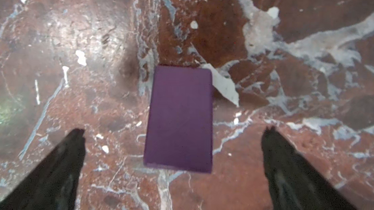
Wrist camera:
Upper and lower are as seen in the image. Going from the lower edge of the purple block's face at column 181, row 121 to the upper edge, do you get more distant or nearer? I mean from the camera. More distant.
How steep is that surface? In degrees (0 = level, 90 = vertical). 49 deg.
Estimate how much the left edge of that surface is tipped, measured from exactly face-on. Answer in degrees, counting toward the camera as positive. -2
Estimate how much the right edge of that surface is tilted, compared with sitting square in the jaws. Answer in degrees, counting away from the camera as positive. -4
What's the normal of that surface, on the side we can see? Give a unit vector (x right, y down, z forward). [0.00, -0.23, -0.97]
